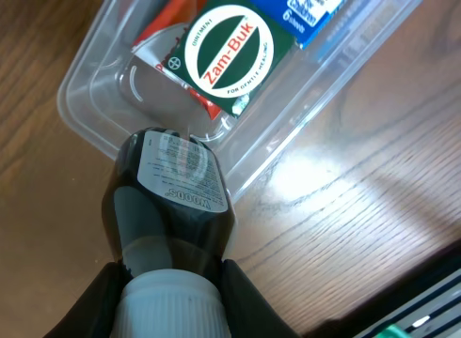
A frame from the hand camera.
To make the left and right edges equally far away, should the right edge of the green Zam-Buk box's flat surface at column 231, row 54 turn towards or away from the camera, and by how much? Turn it 6° towards the camera
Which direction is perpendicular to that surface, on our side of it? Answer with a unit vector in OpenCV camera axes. (0.09, 0.29, -0.95)
